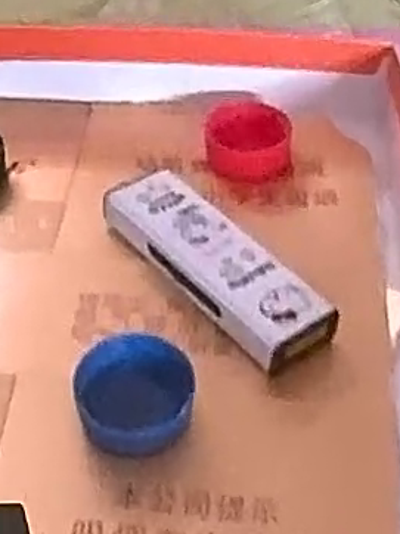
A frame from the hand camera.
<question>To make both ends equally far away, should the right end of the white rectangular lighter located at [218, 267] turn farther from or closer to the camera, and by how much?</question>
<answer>Turn it 33 degrees farther from the camera.</answer>
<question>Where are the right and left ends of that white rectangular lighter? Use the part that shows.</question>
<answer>[316, 357] and [118, 178]</answer>
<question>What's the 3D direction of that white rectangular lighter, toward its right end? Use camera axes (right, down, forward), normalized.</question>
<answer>x=0.63, y=0.56, z=-0.54</answer>
